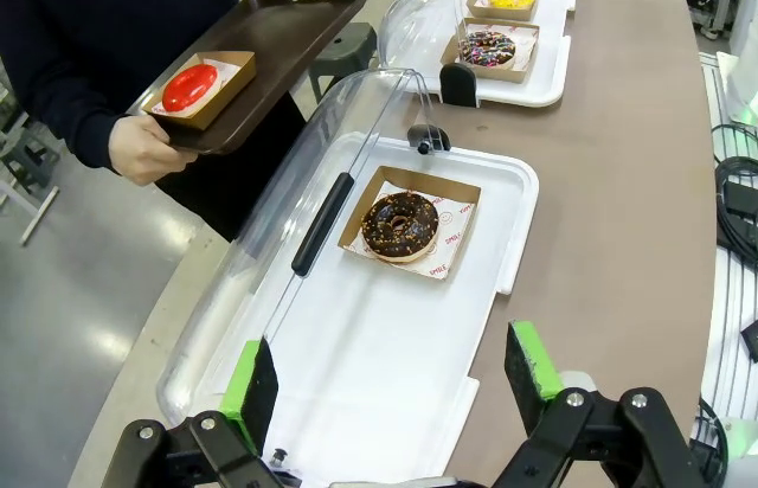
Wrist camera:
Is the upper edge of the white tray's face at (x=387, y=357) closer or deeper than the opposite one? deeper
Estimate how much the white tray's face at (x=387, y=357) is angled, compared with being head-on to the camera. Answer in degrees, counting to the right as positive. -13
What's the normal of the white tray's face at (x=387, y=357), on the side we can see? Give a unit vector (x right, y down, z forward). [-0.24, -0.46, -0.85]
